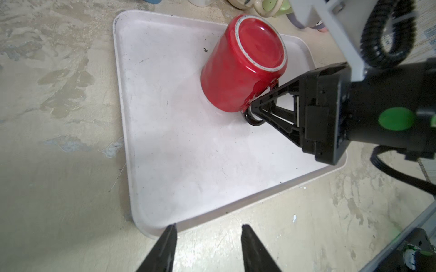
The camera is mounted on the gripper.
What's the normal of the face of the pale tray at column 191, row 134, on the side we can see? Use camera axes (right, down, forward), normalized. [0.39, -0.19, -0.90]
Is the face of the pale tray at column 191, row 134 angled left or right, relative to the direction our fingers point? Right.
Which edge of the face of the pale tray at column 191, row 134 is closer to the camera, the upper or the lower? The lower edge.
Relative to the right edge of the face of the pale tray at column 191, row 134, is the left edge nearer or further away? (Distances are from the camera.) Nearer.
